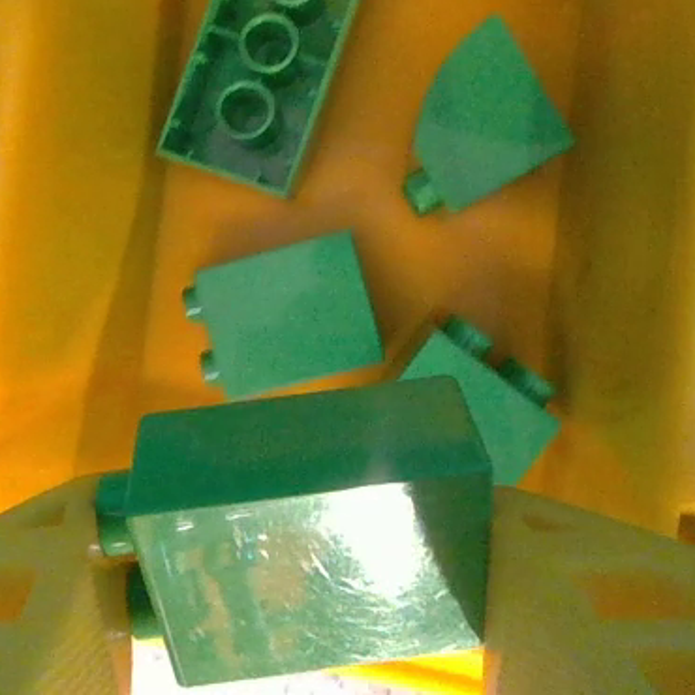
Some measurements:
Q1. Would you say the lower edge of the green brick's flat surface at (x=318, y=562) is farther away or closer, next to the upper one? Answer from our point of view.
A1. farther away

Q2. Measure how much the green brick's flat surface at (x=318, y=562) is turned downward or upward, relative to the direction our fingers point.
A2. 6° up

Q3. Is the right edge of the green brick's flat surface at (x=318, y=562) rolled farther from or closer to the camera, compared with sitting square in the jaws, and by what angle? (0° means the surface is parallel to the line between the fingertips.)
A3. 2° farther

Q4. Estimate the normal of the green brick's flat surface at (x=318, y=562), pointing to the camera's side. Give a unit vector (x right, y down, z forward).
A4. (0.09, 0.47, -0.88)

